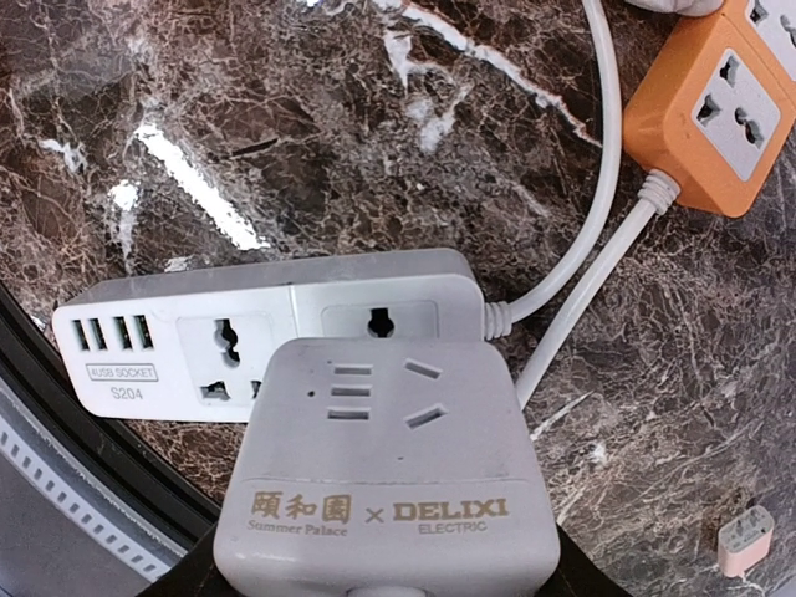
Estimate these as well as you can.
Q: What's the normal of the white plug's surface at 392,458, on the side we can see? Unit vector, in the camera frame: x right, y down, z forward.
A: (0.02, -0.86, -0.51)
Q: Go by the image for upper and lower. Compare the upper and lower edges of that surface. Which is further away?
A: Upper
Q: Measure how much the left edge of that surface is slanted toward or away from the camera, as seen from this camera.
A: Toward by 1°
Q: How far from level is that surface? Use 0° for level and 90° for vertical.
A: 79°
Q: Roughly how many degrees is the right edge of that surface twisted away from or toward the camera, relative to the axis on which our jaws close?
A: Away by 1°
